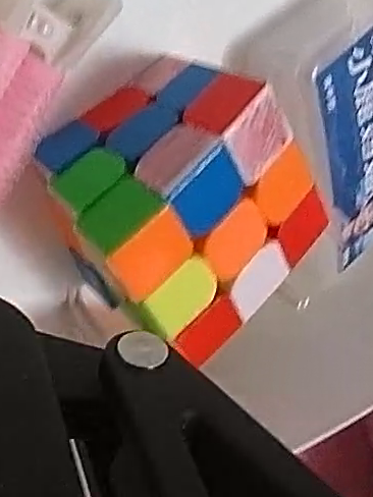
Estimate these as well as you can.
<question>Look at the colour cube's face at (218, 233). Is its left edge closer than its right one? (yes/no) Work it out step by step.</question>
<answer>Normal (right, down, forward): [0.60, 0.43, -0.68]
Result: yes</answer>
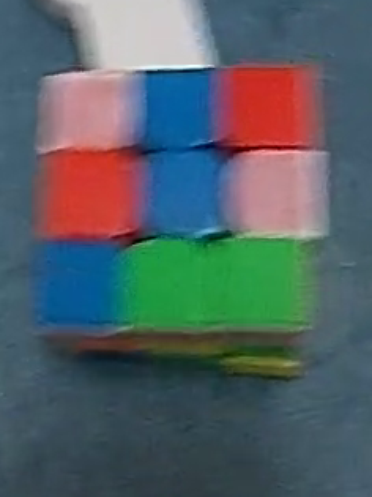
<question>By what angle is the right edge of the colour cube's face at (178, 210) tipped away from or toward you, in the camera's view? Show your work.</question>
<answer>Normal (right, down, forward): [-0.08, -0.23, -0.97]
Result: 5 deg toward</answer>
